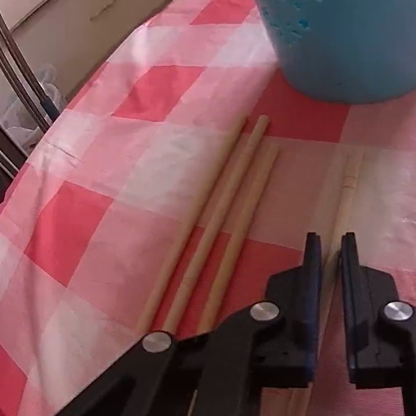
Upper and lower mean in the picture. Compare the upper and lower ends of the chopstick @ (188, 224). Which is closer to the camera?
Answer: lower
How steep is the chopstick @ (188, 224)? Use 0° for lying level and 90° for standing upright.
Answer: 1 degree
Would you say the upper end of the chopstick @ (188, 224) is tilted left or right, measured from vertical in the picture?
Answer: right
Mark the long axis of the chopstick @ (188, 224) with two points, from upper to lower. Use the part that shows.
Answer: (244, 116) and (140, 334)
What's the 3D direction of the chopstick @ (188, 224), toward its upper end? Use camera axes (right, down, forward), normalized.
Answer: [0.41, -0.83, 0.37]
